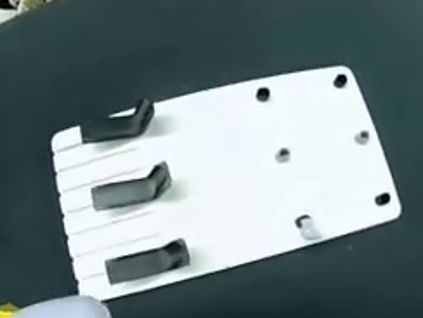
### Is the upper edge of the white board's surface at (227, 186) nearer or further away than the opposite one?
further away

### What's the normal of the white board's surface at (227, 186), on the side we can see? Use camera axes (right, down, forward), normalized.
(0.00, -0.29, -0.96)

